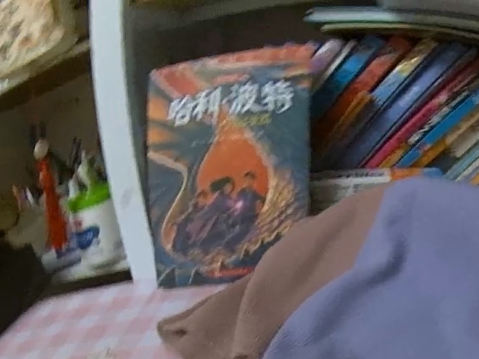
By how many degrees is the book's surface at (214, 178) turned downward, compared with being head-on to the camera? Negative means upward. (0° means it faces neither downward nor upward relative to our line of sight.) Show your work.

Normal (right, down, forward): [-0.45, 0.02, -0.89]
Result: 1

